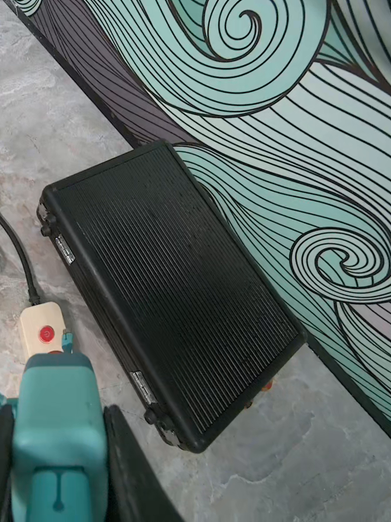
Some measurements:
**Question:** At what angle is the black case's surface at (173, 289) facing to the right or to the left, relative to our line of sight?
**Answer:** Right by 35 deg

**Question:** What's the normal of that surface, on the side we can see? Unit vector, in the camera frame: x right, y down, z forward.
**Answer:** [0.60, -0.35, -0.72]

